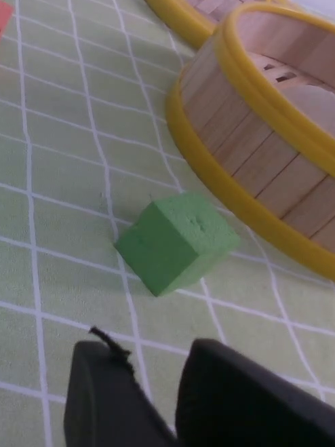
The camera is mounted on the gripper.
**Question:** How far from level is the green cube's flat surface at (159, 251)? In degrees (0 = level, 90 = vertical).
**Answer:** 89 degrees

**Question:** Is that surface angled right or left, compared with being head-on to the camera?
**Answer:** left

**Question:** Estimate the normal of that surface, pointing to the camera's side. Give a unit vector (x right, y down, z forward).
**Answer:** x=-0.58, y=0.17, z=-0.80

